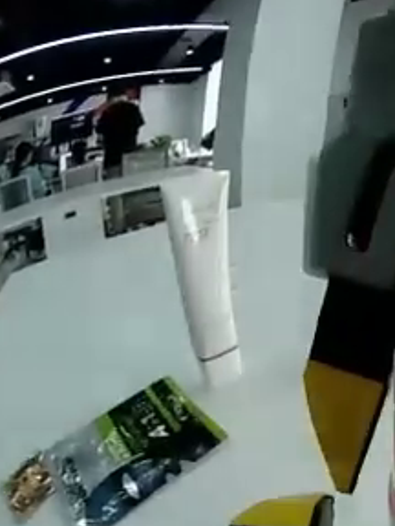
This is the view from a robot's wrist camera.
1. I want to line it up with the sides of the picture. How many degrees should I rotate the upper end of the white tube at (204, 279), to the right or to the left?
turn it right by 8 deg
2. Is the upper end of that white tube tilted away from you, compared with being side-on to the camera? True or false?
false
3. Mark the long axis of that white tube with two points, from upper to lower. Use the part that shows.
(195, 173) and (224, 384)
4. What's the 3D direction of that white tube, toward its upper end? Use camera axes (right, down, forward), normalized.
[-0.15, -0.95, -0.27]
